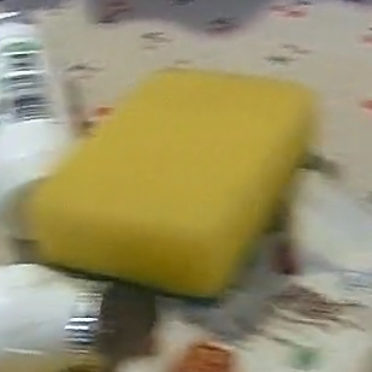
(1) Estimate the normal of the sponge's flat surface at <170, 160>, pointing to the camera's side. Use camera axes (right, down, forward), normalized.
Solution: [-0.13, -0.76, -0.64]
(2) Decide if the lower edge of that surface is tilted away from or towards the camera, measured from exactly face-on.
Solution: Towards.
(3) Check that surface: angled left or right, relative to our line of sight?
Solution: Left.
